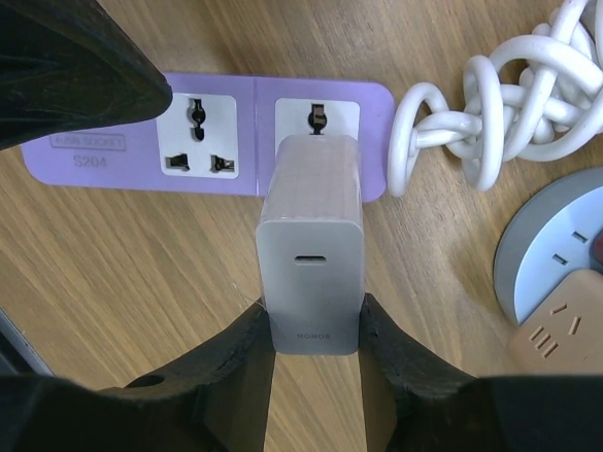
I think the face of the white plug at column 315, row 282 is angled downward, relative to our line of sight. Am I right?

yes

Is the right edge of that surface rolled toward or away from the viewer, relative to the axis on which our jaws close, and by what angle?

2 degrees toward the viewer

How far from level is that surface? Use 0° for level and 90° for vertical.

14 degrees

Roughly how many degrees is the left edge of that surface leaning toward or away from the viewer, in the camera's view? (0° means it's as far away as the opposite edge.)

5 degrees away from the viewer

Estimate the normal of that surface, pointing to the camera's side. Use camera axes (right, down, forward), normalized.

(-0.09, 0.54, -0.84)

